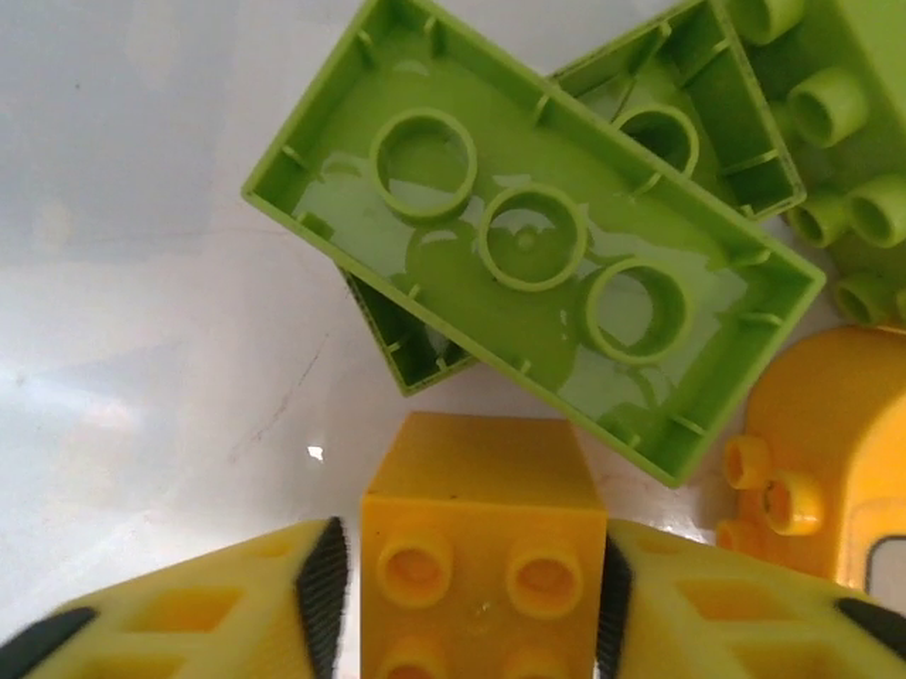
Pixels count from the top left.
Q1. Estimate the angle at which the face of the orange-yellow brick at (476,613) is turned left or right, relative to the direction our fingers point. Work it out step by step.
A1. Normal (right, down, forward): [-0.05, 0.12, -0.99]
Fingers: [0.01, -0.43, 0.90]
Result: 2 deg left.

